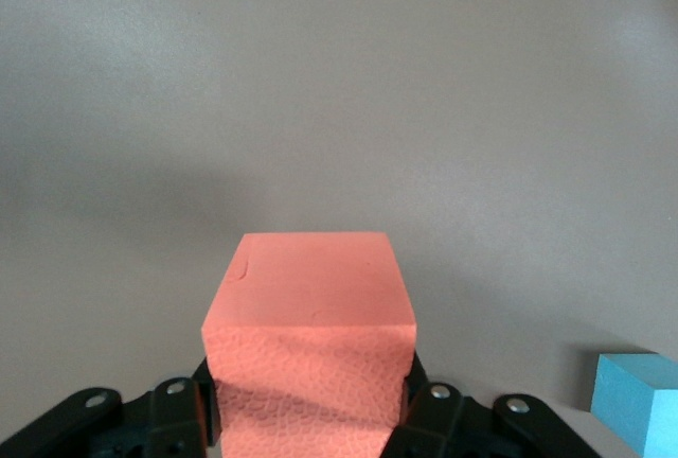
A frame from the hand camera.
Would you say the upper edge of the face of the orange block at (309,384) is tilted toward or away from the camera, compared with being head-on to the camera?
Toward.
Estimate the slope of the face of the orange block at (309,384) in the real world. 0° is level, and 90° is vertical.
14°.
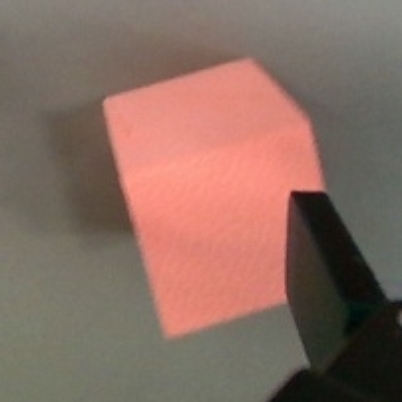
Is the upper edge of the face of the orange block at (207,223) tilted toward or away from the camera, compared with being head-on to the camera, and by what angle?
Toward by 31°.
